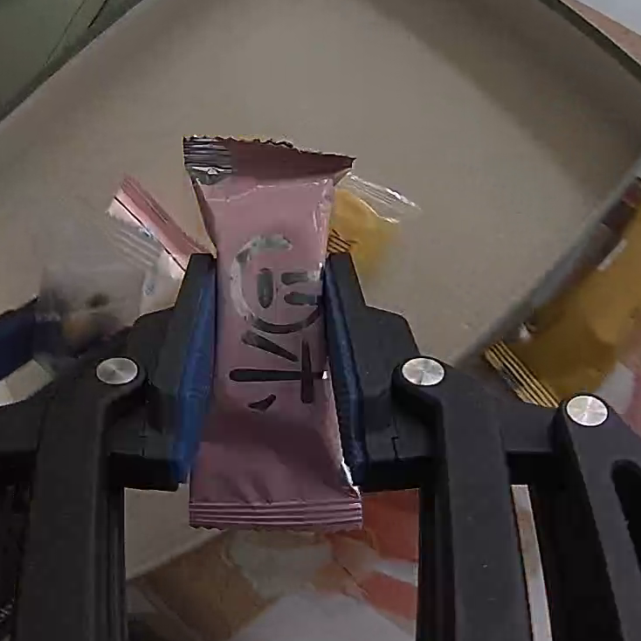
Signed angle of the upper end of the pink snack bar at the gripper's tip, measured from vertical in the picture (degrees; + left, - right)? 1
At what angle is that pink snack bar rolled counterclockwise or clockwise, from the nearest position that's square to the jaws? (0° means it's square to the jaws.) 1° counterclockwise
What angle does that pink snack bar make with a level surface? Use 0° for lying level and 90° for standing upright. 4°
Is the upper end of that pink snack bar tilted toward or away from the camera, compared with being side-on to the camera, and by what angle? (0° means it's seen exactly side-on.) 0°
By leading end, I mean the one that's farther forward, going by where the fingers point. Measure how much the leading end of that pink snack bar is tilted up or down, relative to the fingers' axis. 54° up
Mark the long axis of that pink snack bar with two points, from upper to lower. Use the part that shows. (269, 135) and (272, 533)
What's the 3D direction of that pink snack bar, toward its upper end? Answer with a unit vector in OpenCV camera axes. x=-0.03, y=-1.00, z=0.02
